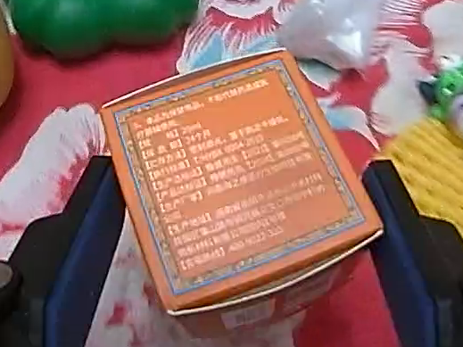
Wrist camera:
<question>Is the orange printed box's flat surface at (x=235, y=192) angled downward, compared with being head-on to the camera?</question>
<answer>No</answer>
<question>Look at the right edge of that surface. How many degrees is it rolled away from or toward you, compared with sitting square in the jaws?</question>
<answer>Toward me by 1 deg</answer>
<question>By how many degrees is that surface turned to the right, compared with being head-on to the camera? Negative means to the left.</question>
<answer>-2</answer>
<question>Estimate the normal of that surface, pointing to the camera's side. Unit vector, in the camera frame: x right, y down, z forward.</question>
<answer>(-0.04, -0.44, -0.90)</answer>
